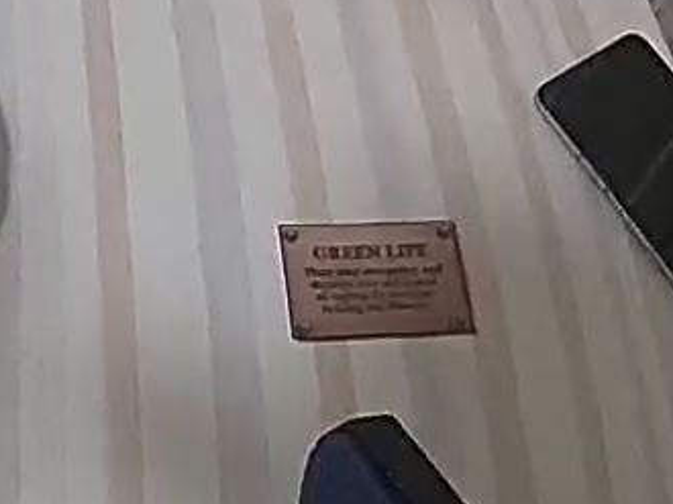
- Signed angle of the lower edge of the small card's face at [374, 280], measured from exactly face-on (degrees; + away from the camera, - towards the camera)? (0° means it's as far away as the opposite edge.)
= -29
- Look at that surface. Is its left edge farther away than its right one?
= no
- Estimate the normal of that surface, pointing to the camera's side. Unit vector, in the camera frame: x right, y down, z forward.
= (0.25, -0.49, -0.84)
